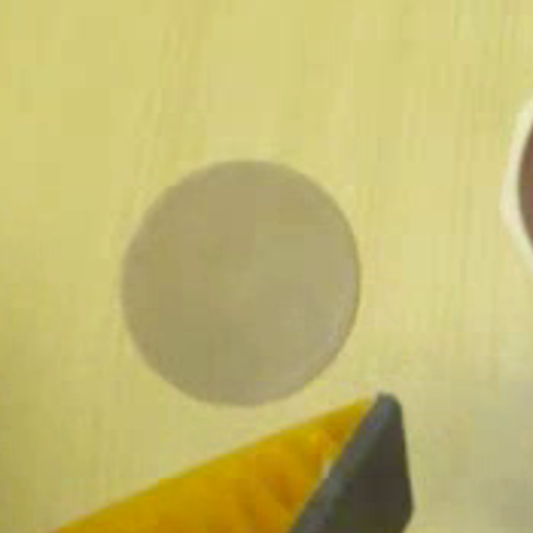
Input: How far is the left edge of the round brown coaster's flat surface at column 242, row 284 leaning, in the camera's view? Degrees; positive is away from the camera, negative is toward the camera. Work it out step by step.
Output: Normal (right, down, forward): [-0.45, -0.17, -0.87]
Result: 29
